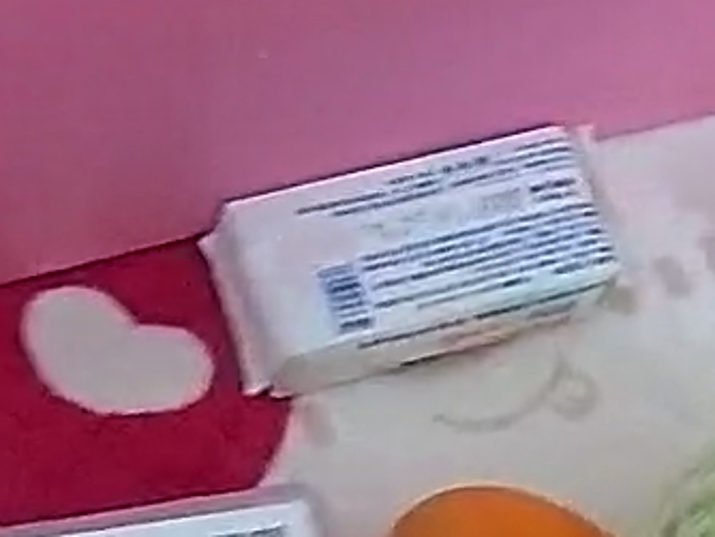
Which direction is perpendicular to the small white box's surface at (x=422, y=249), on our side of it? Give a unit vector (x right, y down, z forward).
(0.05, -0.45, -0.89)

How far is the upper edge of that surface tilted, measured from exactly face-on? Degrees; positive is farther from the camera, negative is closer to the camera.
28

